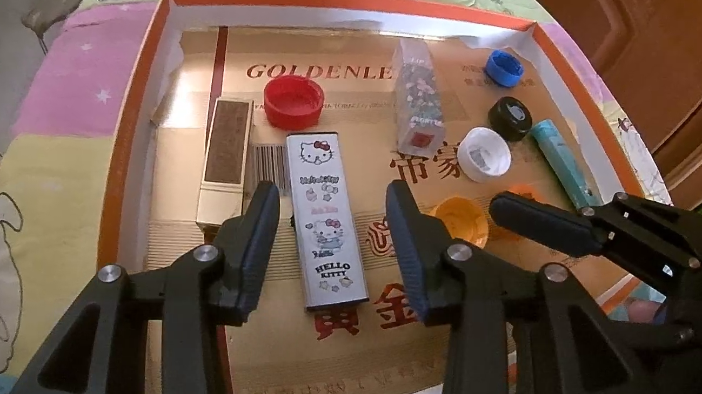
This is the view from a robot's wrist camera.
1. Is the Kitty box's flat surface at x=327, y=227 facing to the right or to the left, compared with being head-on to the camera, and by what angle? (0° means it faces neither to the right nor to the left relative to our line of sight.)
9 degrees to the right
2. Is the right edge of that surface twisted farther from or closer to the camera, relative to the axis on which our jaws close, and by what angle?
10 degrees farther from the camera
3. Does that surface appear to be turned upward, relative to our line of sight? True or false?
true
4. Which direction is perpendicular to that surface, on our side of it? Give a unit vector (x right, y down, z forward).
x=0.22, y=-0.37, z=-0.90
